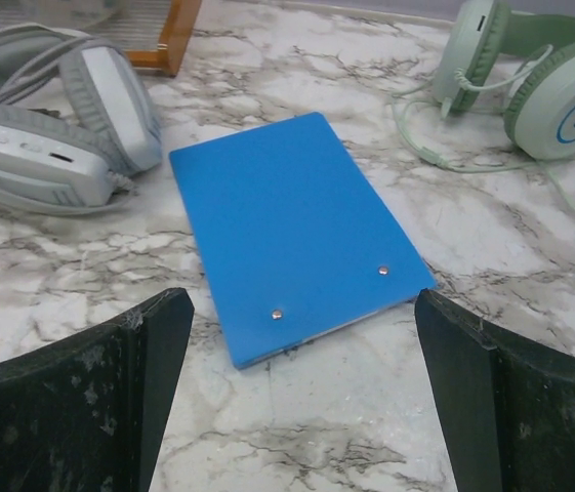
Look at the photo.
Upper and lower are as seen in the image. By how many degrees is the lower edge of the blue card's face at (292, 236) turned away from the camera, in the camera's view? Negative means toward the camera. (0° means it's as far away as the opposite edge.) -36
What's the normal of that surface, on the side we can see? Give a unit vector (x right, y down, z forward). (-0.08, -0.57, -0.82)
